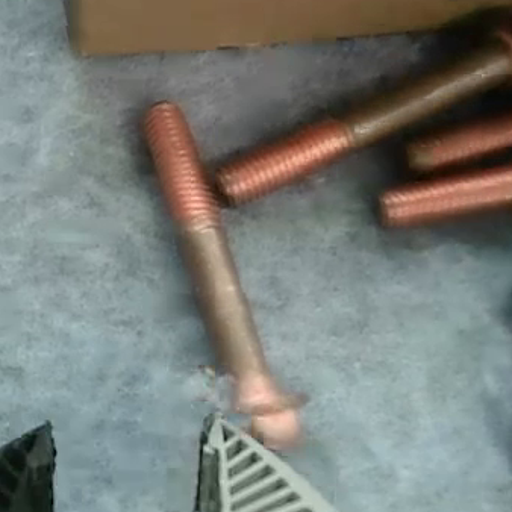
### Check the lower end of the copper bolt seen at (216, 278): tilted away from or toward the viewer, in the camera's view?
Toward.

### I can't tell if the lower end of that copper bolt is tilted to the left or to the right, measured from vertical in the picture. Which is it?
Right.

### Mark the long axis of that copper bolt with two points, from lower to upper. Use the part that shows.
(276, 450) and (156, 104)

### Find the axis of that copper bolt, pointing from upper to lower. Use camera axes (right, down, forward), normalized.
(0.33, 0.90, -0.28)

